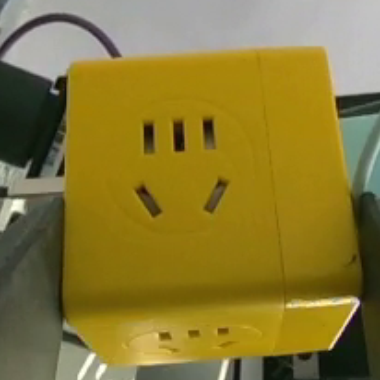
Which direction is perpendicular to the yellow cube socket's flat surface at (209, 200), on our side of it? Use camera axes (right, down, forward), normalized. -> [-0.02, -0.39, -0.92]
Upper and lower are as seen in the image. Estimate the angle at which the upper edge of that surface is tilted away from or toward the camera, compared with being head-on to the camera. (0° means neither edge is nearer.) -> away from the camera by 22 degrees
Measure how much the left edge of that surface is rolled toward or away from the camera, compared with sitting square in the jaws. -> toward the camera by 1 degree
